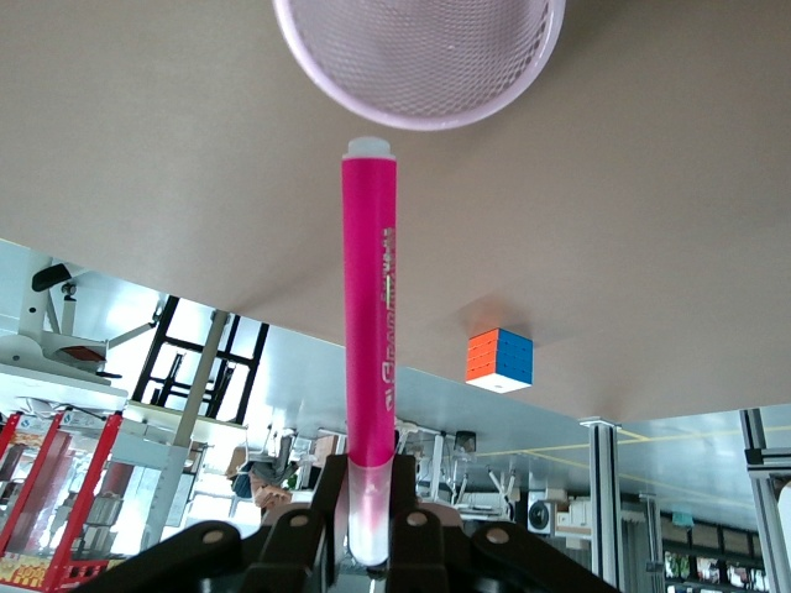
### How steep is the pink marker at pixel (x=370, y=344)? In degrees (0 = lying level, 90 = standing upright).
50 deg.

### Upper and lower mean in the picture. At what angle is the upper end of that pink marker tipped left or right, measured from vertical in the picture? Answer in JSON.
{"direction": "none", "degrees": 0}

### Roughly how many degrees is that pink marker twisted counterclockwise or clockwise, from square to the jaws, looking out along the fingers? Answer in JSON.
{"direction": "clockwise", "degrees": 2}

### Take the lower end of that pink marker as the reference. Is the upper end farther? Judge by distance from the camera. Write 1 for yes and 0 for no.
0

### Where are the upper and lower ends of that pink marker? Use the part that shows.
(x=370, y=137) and (x=369, y=565)

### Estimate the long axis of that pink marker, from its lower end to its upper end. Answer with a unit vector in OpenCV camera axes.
[0.02, -0.97, -0.24]

